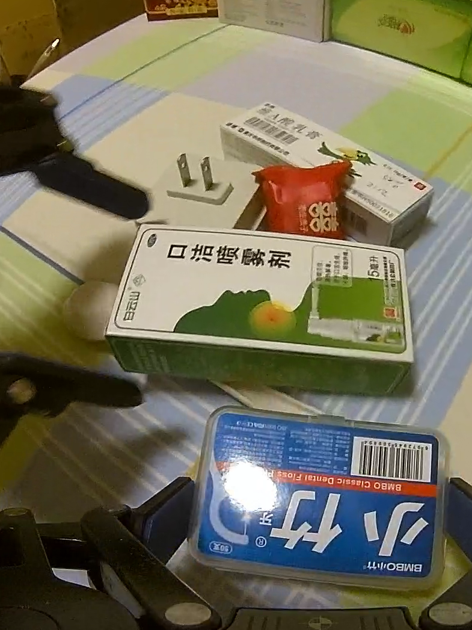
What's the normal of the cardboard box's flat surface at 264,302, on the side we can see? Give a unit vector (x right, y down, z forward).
[-0.03, -0.54, -0.84]

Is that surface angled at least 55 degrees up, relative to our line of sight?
No.

